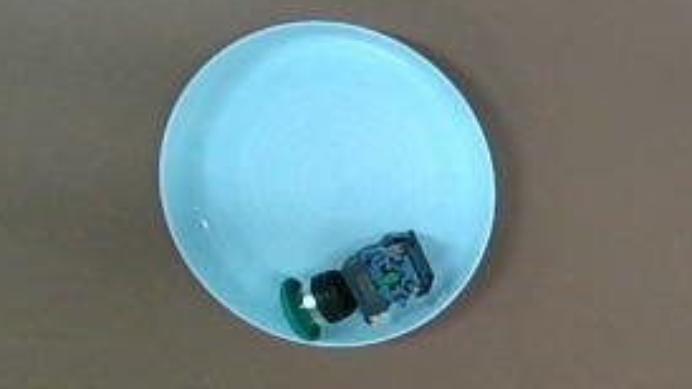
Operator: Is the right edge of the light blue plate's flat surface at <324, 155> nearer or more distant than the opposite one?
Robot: Nearer.
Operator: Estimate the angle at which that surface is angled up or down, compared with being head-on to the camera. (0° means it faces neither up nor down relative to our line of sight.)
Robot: 12 deg down.
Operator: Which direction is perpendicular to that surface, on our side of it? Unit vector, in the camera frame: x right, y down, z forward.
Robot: (-0.26, 0.24, -0.94)
